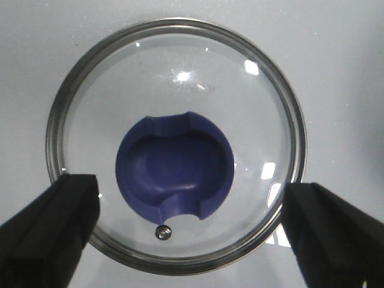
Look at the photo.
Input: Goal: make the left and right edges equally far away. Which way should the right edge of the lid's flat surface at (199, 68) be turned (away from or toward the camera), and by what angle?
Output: turn it 3° toward the camera
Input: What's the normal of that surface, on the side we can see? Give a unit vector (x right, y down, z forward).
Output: [0.03, 0.15, -0.99]
